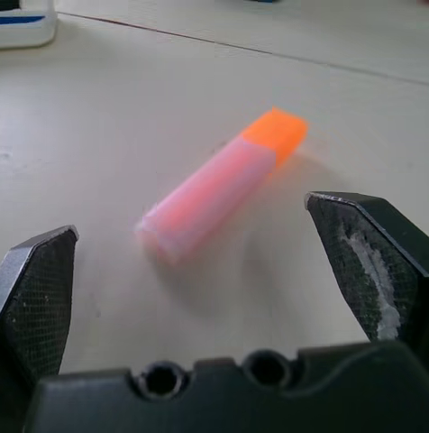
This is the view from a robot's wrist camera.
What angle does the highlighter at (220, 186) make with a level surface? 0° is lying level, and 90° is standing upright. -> 7 deg
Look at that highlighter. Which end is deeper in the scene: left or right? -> Right
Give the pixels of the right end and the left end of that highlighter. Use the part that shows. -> (298, 114) and (149, 250)
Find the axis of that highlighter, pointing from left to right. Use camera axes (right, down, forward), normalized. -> (0.60, -0.59, 0.54)
